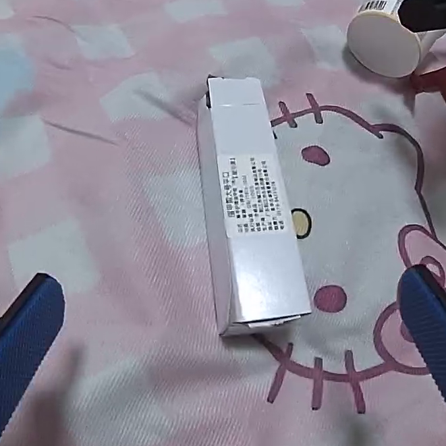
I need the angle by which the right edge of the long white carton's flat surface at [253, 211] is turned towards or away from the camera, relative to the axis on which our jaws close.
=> 4 deg away from the camera.
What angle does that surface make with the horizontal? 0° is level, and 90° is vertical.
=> 4 deg.
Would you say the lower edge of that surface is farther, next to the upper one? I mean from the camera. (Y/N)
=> N
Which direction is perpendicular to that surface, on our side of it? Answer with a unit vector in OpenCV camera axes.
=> (0.07, -0.47, -0.88)
